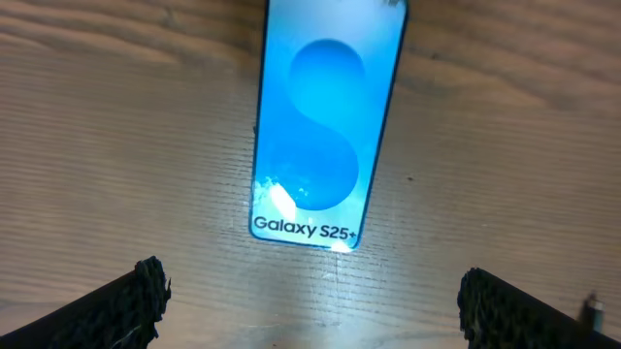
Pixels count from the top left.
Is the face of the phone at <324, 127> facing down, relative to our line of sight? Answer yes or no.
Yes
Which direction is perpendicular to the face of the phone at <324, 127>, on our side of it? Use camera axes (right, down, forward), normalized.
(-0.03, 0.35, -0.94)
